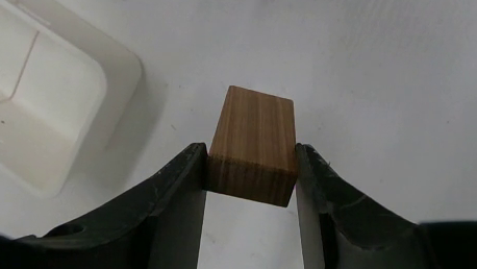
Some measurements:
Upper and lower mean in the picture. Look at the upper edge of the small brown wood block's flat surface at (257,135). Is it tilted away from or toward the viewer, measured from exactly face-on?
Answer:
Away from the viewer.
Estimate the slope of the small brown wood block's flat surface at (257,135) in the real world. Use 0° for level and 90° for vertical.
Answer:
78 degrees.
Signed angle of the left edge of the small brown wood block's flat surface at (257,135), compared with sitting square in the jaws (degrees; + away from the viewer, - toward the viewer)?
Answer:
-12
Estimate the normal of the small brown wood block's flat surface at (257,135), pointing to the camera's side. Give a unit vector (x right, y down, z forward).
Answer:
[0.18, -0.84, -0.51]
